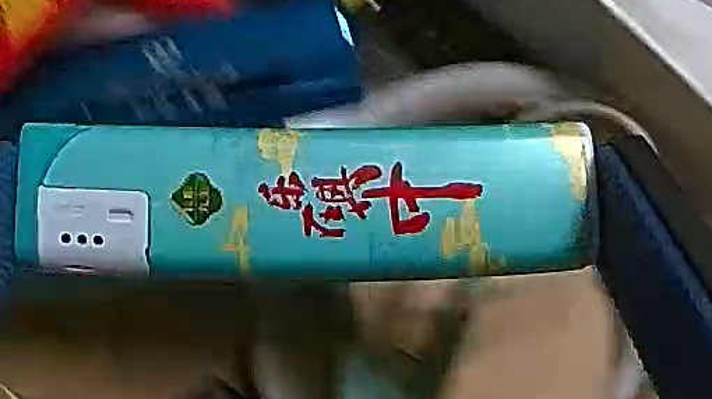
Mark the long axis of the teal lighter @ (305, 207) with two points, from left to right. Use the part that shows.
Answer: (16, 195) and (595, 197)
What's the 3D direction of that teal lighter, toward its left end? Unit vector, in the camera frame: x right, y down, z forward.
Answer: [-1.00, 0.01, -0.04]
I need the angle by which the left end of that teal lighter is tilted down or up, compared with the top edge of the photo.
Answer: 0°
